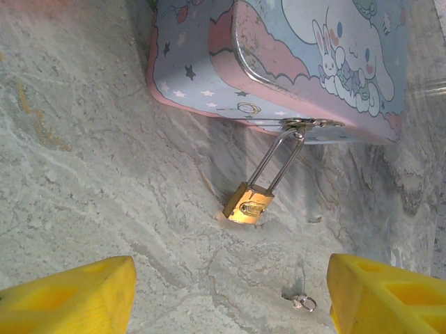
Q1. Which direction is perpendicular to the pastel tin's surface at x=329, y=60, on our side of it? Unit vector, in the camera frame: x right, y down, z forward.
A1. [0.64, 0.03, -0.77]

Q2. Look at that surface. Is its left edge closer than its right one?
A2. yes

